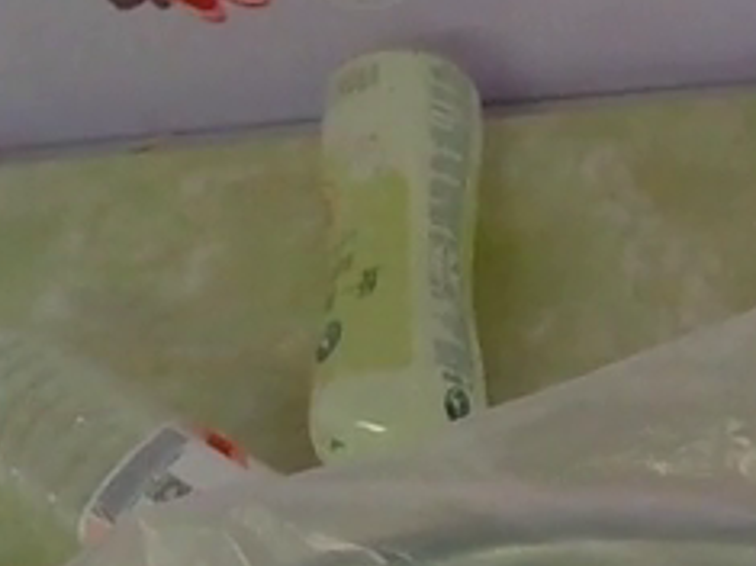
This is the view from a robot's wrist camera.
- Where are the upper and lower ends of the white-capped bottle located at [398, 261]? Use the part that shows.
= [406, 51] and [392, 464]
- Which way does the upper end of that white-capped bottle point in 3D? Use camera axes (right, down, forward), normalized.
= (0.04, -0.81, 0.58)
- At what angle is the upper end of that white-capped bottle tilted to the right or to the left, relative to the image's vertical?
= Right by 2 degrees.
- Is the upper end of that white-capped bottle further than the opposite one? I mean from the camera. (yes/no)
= Yes.
